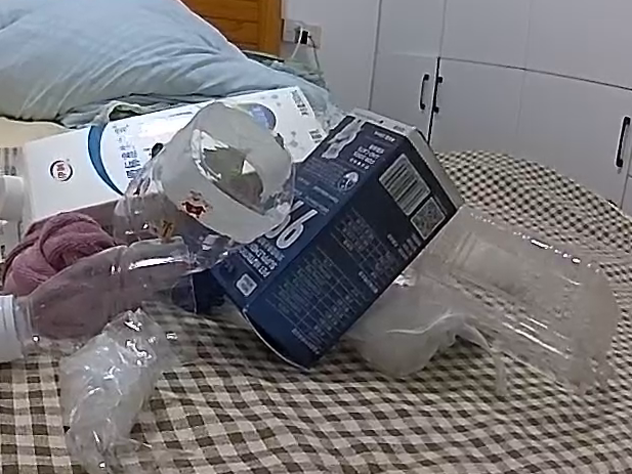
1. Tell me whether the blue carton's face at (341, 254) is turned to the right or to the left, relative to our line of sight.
To the right.
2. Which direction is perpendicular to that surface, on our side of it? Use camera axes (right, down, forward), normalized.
[0.44, 0.33, -0.84]
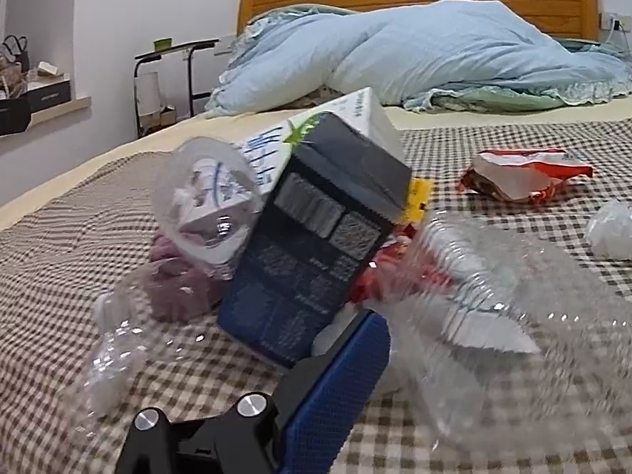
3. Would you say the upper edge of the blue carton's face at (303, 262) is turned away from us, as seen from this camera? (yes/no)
No.
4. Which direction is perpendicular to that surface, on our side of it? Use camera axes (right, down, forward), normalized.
[-0.26, 0.44, -0.86]
